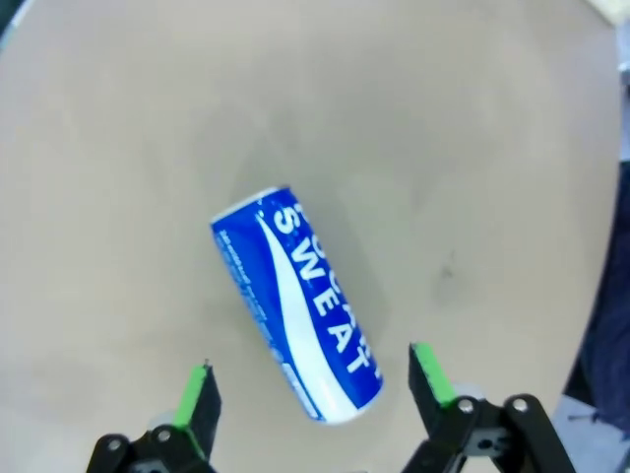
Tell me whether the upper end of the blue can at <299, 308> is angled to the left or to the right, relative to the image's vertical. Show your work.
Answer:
Ends: upper <246, 199>; lower <354, 416>
Result: Left.
